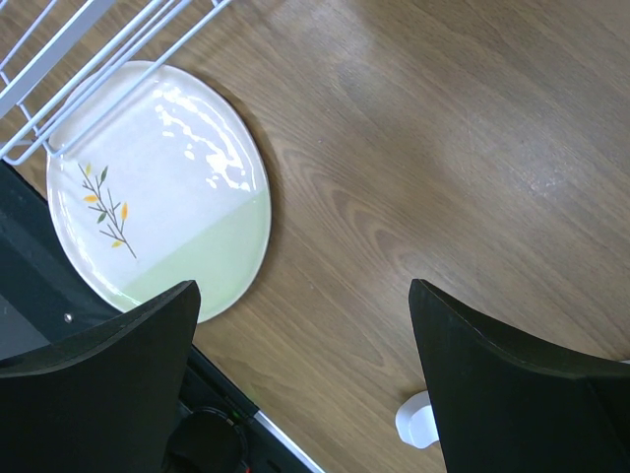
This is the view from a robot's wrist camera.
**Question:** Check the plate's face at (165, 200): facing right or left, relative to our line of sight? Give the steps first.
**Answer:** Normal (right, down, forward): x=-0.27, y=0.22, z=-0.94
Result: left

